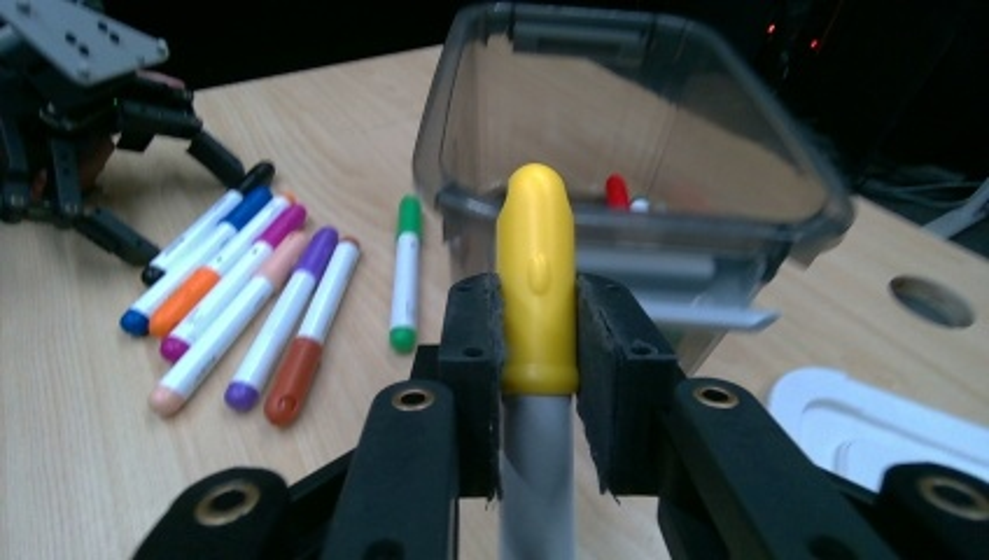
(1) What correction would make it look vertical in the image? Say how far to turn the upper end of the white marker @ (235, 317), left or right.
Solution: turn it left by 40°
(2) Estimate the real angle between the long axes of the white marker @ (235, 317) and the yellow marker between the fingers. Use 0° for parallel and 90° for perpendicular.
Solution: 31°
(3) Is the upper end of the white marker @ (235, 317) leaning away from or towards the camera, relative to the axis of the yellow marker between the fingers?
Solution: away
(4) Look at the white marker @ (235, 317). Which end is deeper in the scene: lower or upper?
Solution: upper
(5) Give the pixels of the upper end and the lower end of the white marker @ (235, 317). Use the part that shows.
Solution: (305, 235) and (157, 411)
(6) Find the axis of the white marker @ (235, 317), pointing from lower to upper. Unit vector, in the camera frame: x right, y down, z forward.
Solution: [0.26, -0.67, 0.70]
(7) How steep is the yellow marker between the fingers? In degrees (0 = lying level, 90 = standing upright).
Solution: 28°
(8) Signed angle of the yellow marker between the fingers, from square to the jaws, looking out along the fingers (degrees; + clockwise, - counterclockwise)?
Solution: 0
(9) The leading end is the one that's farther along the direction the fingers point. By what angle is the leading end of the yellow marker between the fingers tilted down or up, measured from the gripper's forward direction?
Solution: up by 54°
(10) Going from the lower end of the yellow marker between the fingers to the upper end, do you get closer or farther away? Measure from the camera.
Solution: farther away
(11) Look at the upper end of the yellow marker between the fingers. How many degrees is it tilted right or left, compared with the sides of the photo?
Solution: left by 1°
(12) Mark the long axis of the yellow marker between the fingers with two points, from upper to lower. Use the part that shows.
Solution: (536, 164) and (540, 395)
